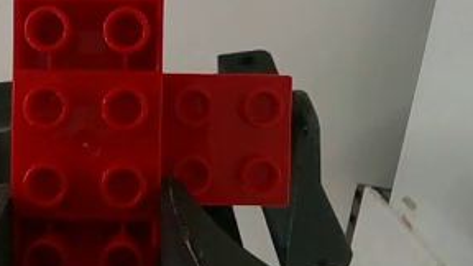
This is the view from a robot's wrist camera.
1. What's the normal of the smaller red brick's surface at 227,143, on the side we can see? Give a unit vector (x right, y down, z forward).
[0.42, 0.06, -0.90]
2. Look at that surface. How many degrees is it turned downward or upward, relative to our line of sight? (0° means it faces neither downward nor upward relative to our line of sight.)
5 degrees down
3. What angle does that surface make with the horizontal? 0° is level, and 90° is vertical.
73 degrees
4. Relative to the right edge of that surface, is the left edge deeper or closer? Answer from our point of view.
closer
